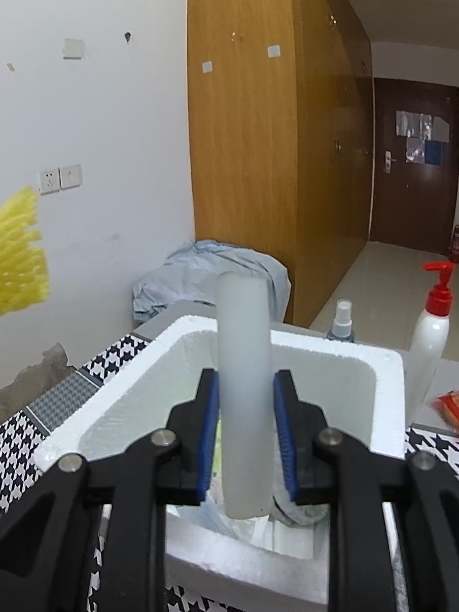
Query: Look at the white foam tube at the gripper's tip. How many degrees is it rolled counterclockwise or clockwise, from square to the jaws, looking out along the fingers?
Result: CCW by 3°.
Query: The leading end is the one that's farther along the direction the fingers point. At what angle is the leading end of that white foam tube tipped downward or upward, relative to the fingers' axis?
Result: Up by 59°.
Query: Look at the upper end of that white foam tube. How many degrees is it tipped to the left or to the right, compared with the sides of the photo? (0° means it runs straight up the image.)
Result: Left by 2°.
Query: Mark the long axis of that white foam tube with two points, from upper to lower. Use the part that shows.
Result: column 242, row 272 and column 251, row 518
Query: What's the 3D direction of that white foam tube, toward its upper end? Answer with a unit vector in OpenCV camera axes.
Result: (-0.03, -0.97, 0.25)
